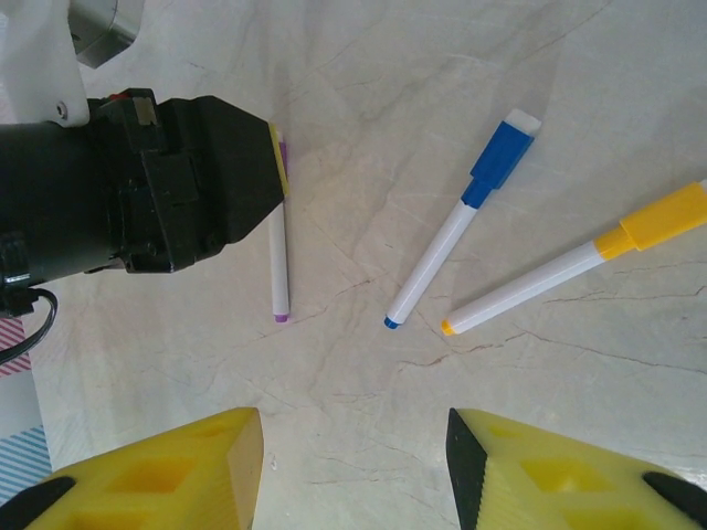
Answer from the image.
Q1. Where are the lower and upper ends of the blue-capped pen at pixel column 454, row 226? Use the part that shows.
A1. column 388, row 327 and column 528, row 114

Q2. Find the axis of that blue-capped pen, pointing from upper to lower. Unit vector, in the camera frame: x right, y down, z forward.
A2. (-0.42, 0.76, 0.49)

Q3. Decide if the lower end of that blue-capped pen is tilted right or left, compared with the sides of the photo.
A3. left

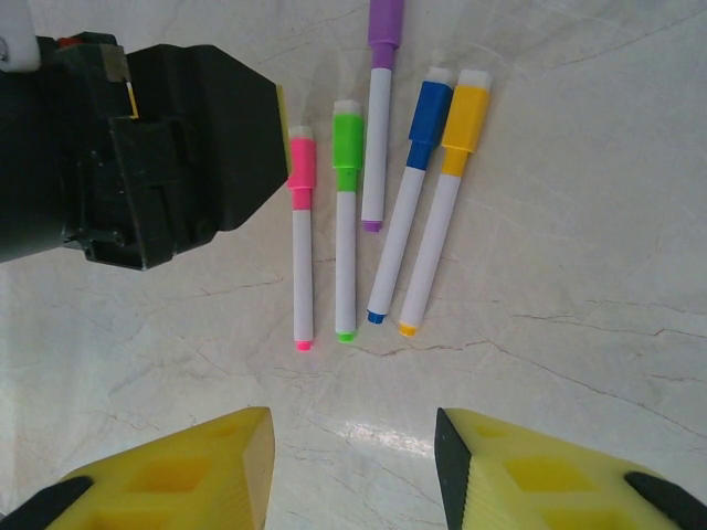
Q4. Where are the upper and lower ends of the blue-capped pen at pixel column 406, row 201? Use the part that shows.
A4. column 442, row 68 and column 373, row 323

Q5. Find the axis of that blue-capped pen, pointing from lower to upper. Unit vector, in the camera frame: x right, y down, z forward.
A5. (0.23, -0.93, -0.28)

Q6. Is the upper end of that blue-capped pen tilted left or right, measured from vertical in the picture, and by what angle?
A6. right by 15 degrees

